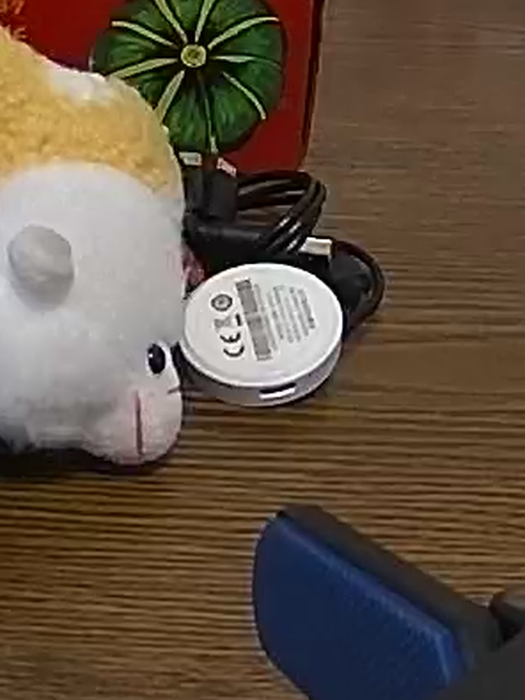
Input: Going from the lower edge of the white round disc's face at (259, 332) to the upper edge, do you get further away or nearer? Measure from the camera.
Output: further away
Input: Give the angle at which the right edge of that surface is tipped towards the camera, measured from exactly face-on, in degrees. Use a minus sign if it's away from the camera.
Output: 0
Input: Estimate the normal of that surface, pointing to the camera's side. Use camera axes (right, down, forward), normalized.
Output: (0.00, -0.66, -0.75)
